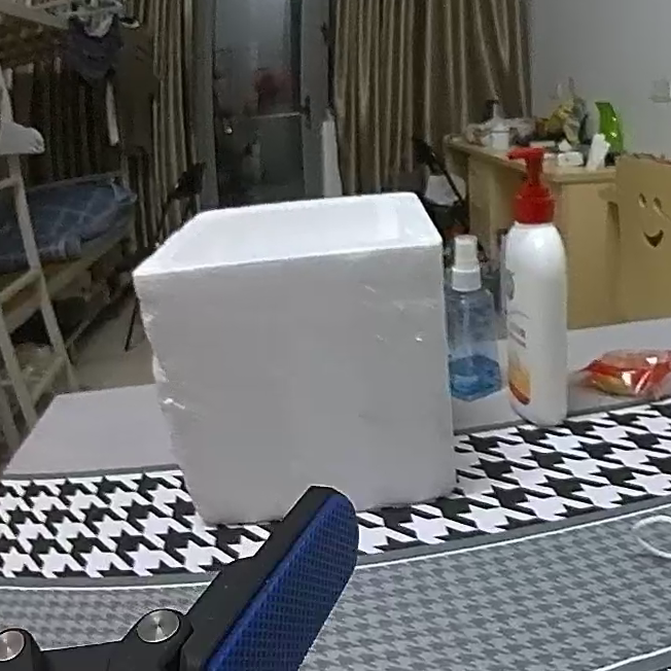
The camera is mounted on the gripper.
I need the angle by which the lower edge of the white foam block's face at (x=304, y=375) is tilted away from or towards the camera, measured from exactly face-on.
25 degrees away from the camera

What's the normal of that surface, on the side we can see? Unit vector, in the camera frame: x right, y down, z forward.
[-0.01, 0.36, -0.93]

